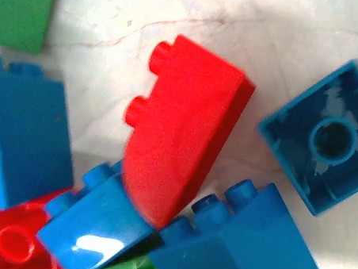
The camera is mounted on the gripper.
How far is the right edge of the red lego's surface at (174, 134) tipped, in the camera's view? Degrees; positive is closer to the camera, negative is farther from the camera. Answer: 19
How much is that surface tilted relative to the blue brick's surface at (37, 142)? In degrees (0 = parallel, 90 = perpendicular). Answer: 89 degrees
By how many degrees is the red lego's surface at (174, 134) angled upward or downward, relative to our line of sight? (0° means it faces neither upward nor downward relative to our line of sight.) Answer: downward by 2 degrees
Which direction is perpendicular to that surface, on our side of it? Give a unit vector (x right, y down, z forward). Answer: [-0.31, 0.04, -0.95]
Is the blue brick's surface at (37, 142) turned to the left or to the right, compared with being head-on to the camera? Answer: to the right
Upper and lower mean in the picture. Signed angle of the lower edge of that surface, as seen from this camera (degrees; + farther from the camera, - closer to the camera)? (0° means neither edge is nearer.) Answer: -2
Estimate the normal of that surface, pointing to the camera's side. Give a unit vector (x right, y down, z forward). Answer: [0.95, -0.01, -0.32]
